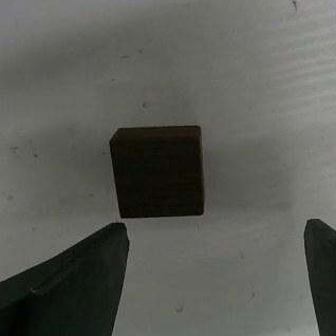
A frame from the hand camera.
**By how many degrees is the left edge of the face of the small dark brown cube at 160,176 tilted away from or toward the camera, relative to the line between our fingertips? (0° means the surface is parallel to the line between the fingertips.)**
Toward the camera by 3°

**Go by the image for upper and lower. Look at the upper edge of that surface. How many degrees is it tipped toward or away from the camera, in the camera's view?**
Toward the camera by 23°

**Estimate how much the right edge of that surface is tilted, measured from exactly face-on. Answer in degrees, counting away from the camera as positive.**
-6

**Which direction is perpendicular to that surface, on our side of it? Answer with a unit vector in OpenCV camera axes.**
[-0.08, 0.37, -0.93]

